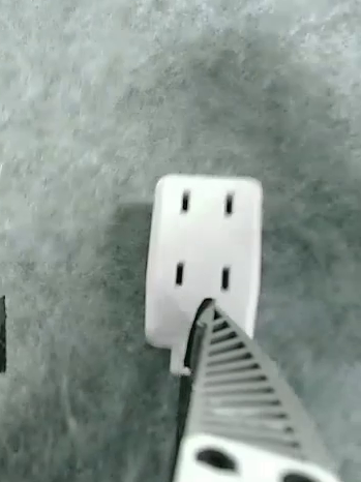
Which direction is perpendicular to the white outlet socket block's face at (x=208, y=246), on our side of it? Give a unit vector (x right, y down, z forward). x=0.08, y=-0.33, z=-0.94
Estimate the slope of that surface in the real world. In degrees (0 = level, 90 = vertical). 1 degree
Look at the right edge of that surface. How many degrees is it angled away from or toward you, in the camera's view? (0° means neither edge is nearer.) 8 degrees away
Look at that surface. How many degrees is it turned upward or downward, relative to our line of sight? 19 degrees up
